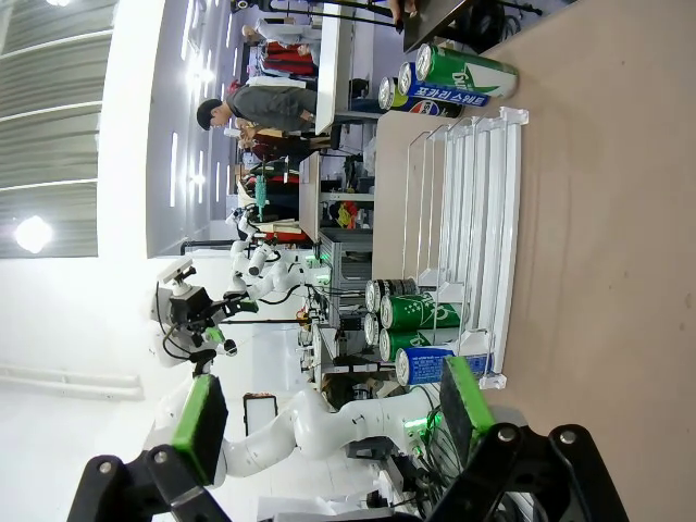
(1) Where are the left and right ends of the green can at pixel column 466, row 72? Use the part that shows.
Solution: column 415, row 61 and column 516, row 84
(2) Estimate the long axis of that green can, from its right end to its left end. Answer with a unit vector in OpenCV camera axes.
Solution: (-0.99, -0.05, -0.16)
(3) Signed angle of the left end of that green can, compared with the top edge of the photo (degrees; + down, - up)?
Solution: -13
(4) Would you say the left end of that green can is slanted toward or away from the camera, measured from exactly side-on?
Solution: Toward.
